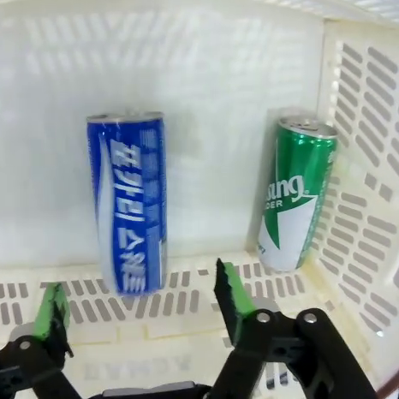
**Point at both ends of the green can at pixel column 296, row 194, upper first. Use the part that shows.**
column 307, row 117 and column 278, row 269

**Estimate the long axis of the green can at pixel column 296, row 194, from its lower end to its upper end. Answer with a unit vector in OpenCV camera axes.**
(0.05, -0.89, -0.45)

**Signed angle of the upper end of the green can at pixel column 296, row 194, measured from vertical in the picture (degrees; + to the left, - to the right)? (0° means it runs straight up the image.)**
-11

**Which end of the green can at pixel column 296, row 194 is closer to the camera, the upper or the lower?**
The upper end.

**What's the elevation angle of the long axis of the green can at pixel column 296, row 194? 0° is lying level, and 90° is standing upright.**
3°.

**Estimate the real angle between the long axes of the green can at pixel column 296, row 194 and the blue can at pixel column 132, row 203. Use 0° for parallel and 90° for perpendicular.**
2°.

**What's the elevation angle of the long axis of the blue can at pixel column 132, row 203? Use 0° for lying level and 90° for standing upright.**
5°.

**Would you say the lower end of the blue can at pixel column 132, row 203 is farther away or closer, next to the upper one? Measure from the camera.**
Farther away.

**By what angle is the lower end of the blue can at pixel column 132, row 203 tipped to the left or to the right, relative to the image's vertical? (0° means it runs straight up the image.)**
To the right by 3°.

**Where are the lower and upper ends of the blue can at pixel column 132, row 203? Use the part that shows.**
column 136, row 294 and column 127, row 112

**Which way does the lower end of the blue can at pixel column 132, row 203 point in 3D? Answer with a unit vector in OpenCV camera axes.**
(-0.05, 0.91, 0.42)

